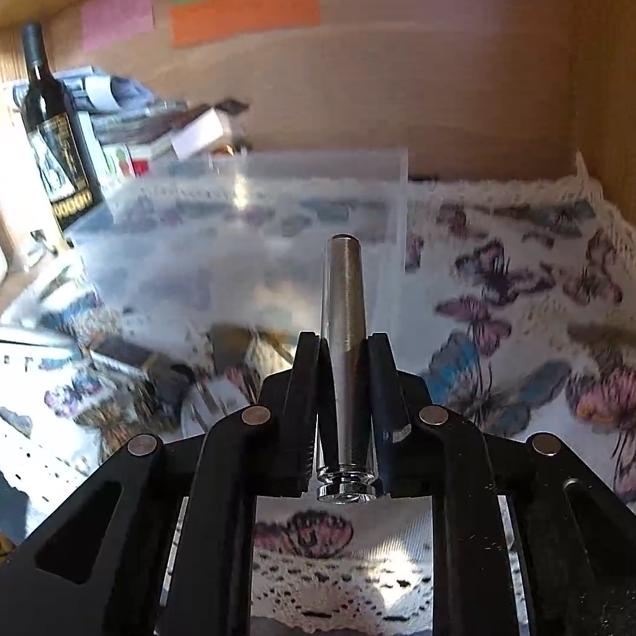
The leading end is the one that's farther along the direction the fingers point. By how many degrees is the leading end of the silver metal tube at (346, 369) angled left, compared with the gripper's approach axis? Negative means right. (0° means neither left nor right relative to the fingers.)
0
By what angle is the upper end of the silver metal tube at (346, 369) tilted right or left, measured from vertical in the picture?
1 degree left.
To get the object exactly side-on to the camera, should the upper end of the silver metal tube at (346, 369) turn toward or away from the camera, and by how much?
Turn it 36 degrees toward the camera.
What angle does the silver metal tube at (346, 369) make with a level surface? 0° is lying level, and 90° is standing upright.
7 degrees.
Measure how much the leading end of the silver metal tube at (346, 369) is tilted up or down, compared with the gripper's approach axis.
26 degrees up.
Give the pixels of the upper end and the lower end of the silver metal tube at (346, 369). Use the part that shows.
(344, 235) and (347, 502)
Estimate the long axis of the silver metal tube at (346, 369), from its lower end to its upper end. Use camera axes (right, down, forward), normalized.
(0.04, -0.77, 0.63)
